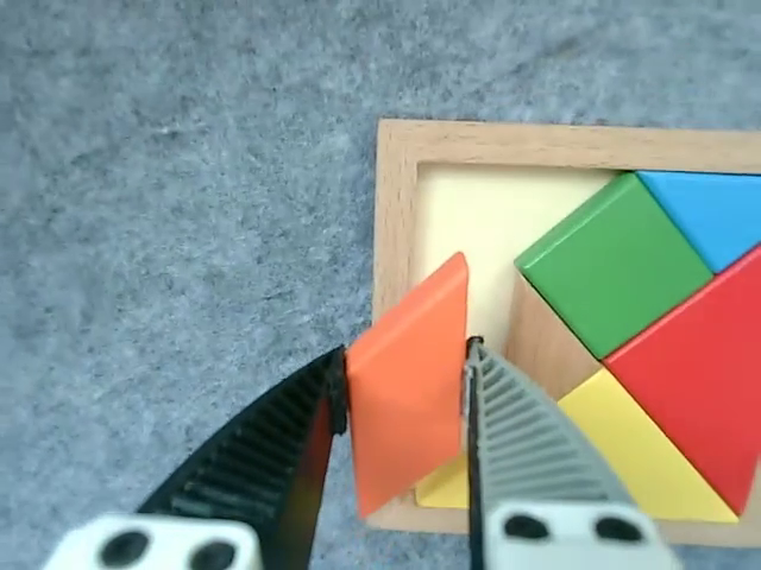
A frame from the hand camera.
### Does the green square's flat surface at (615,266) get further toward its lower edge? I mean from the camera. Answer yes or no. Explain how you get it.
Normal (right, down, forward): [-0.03, 0.27, -0.96]
Result: yes

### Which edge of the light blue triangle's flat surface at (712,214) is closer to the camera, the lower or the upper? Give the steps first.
Normal (right, down, forward): [-0.04, 0.28, -0.96]
Result: the upper edge

